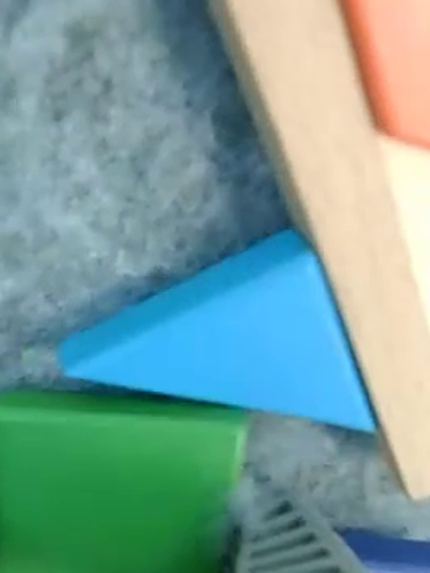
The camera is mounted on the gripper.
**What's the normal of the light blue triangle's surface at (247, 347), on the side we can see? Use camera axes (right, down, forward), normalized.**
(0.24, 0.48, -0.84)

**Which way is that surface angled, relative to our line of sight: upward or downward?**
down

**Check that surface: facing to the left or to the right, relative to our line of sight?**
right

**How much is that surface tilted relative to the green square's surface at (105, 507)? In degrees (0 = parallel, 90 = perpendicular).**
8 deg

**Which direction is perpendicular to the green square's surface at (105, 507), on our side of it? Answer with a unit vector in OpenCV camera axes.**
(0.14, 0.41, -0.90)

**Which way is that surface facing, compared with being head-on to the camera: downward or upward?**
down

